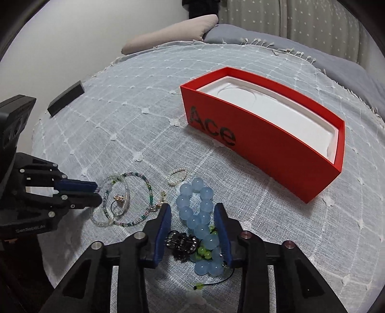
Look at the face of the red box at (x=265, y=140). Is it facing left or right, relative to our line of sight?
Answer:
left
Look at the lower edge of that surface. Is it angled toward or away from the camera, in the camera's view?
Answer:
away from the camera
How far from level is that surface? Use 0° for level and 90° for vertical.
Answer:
89 degrees
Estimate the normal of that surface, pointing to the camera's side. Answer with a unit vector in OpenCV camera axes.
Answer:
x=-0.72, y=0.60, z=-0.35
